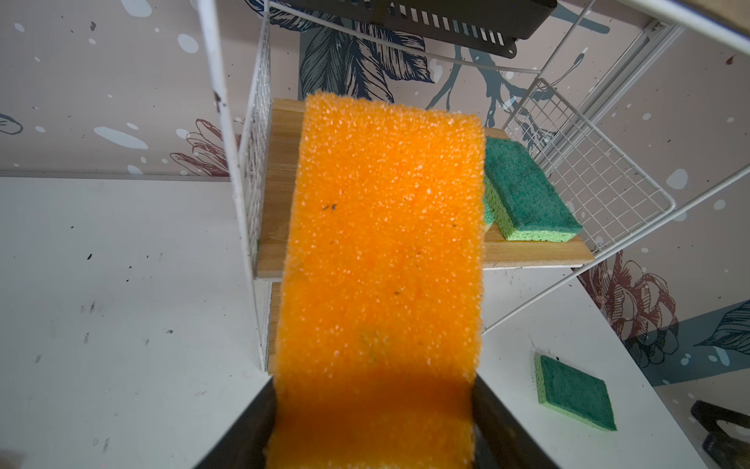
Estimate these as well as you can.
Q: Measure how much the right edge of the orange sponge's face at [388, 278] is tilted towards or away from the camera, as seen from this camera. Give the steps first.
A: Normal (right, down, forward): (0.12, -0.13, -0.98)
Result: 10° away from the camera.
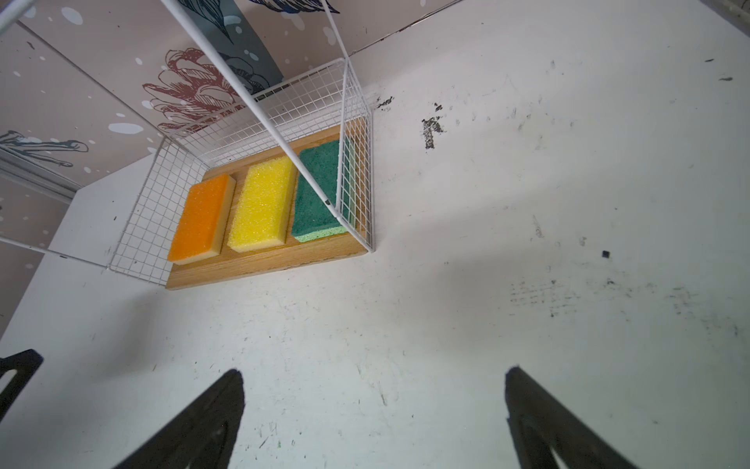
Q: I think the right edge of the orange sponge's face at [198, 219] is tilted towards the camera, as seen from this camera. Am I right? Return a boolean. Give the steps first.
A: Normal (right, down, forward): (-0.32, -0.43, -0.85)
Result: True
